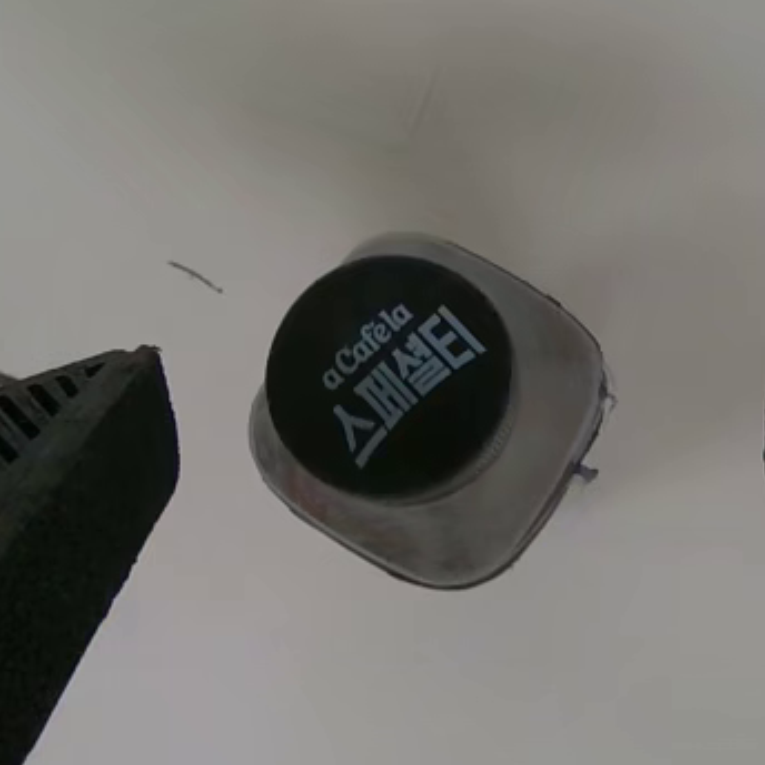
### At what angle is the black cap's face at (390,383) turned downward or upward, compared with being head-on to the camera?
Up by 8 degrees

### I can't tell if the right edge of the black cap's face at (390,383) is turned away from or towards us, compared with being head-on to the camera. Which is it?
Towards

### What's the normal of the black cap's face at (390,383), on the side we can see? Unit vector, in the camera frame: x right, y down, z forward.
x=-0.20, y=-0.13, z=-0.97

